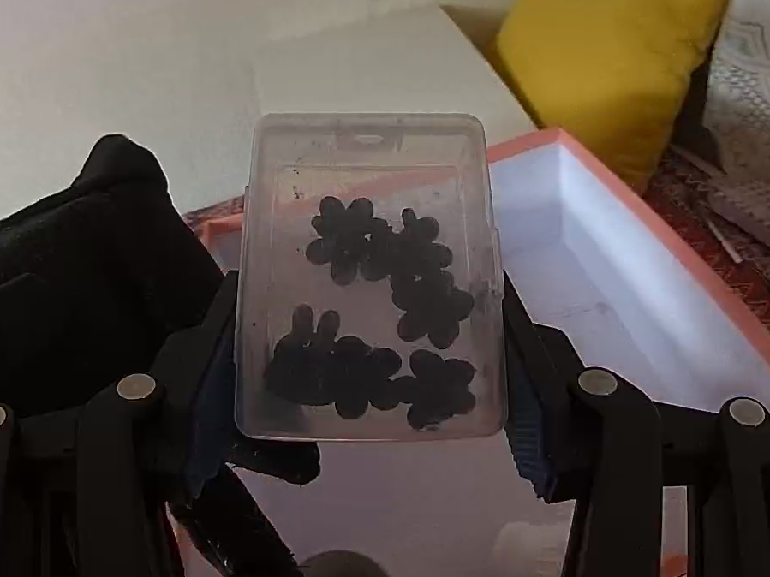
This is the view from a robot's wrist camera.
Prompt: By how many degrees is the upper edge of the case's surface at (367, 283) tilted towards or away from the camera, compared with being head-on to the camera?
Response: 13 degrees away

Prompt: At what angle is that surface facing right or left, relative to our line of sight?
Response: 2 degrees left

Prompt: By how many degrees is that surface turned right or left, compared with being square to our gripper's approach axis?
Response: 2 degrees left

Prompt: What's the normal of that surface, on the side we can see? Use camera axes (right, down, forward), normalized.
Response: [0.00, -0.21, -0.98]

